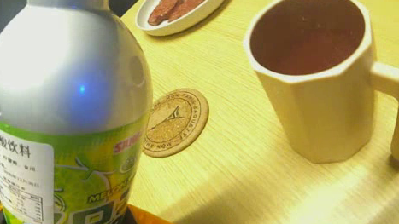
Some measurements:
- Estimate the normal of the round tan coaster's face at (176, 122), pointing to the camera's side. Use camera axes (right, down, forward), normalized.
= (-0.46, -0.53, -0.71)
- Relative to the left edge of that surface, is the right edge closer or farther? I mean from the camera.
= Closer.
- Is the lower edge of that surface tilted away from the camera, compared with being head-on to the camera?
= No.
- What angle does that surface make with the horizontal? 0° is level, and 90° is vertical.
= 1°.
